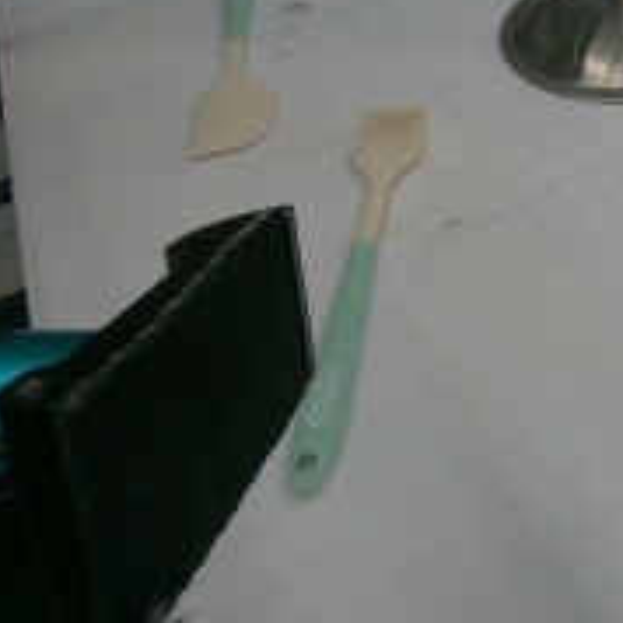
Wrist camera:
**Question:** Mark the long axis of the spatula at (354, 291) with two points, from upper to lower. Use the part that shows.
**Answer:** (398, 104) and (306, 495)

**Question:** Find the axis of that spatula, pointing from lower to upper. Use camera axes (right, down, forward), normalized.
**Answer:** [0.19, -0.77, 0.61]

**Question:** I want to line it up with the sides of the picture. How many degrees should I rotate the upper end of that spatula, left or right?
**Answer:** turn it 13° left

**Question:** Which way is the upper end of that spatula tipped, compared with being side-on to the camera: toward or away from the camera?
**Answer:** away

